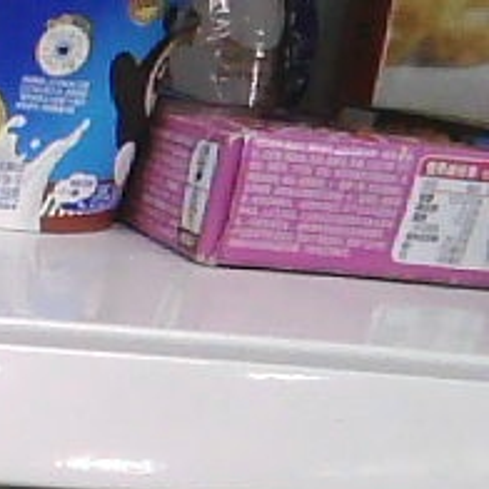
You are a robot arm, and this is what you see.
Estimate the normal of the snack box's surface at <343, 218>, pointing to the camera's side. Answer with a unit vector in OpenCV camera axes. [0.37, 0.16, -0.92]
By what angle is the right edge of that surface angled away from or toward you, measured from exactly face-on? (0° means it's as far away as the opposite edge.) 25 degrees away from me.
